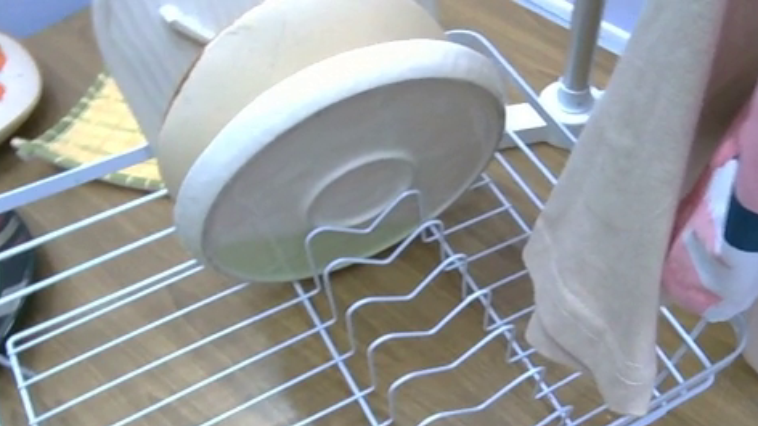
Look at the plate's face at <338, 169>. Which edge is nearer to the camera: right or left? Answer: left
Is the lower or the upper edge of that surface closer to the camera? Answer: upper
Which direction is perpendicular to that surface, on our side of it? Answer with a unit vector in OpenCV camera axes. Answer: x=0.45, y=0.78, z=-0.43
